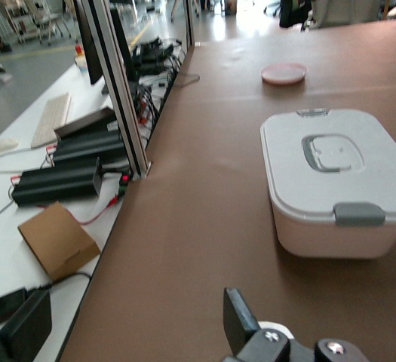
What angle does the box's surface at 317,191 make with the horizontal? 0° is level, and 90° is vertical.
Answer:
3°.
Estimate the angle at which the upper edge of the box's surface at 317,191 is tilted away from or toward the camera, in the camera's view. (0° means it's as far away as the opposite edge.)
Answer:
Away from the camera by 45°.
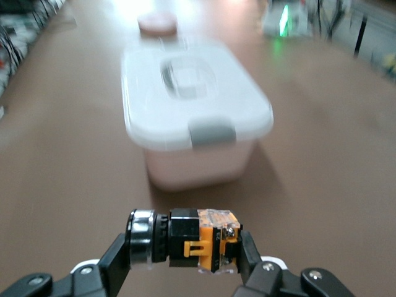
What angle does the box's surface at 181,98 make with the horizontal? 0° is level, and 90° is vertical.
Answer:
3°.
